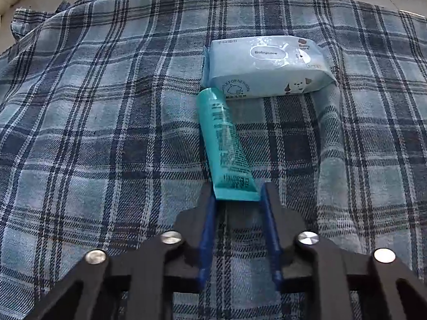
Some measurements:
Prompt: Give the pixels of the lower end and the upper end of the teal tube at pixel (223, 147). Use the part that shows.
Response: (241, 206) and (205, 88)

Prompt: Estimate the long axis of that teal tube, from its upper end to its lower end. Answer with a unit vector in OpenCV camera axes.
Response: x=0.25, y=0.90, z=-0.36

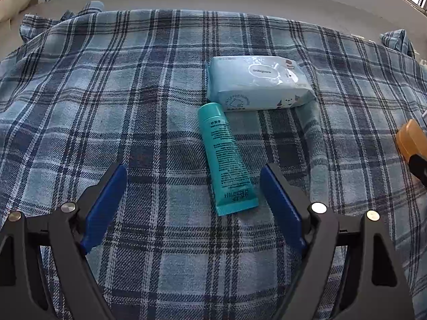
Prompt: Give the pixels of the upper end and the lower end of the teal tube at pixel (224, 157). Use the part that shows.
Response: (209, 103) and (238, 211)

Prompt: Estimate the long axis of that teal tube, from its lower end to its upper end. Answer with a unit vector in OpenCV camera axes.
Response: x=-0.24, y=-0.93, z=0.27

